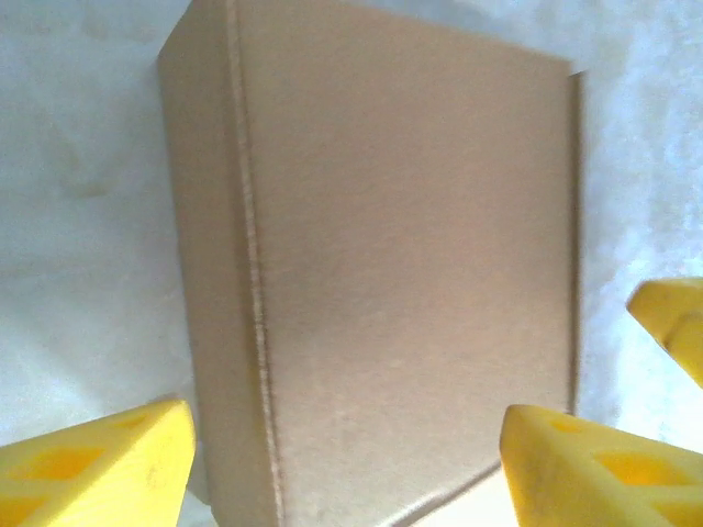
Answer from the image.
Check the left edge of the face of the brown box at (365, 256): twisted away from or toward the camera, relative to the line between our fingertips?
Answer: Toward the camera.
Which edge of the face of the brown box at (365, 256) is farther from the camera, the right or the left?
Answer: The right edge.
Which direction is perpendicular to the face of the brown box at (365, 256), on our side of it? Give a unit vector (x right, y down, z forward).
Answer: [0.60, 0.08, -0.79]
